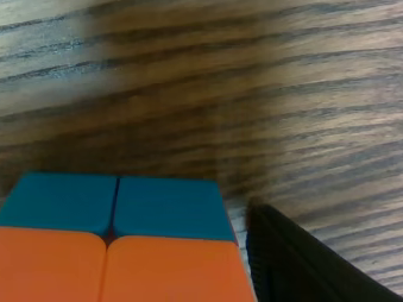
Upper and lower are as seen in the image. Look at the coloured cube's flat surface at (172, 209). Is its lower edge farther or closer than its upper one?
closer
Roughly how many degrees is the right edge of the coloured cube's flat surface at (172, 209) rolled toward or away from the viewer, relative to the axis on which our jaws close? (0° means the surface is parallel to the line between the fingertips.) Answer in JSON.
{"direction": "away", "degrees": 2}
